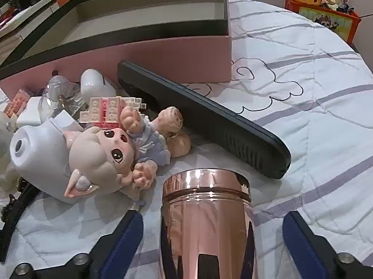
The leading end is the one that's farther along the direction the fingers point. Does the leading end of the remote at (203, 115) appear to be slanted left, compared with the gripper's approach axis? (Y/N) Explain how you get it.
Ends: left (115, 68); right (289, 166)
Axis, right to left (right, down, forward): [-0.75, -0.49, 0.45]
Fingers: [0.11, -0.18, 0.98]
Result: Y
